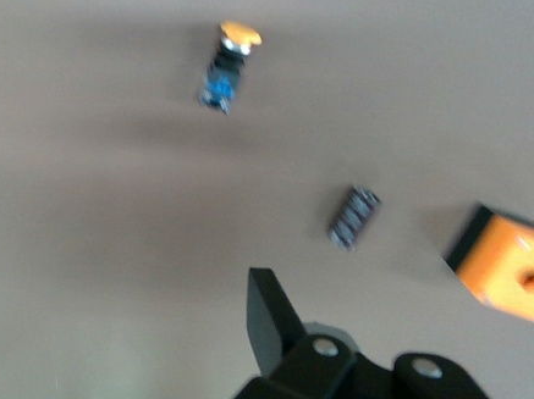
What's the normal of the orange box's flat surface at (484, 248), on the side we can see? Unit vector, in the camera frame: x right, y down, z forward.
[-0.89, -0.36, -0.29]
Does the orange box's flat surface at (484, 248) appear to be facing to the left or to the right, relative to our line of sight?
Left
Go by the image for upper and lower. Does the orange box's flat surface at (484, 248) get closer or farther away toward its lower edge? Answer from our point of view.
Closer
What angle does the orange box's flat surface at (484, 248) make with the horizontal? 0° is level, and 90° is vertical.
88 degrees
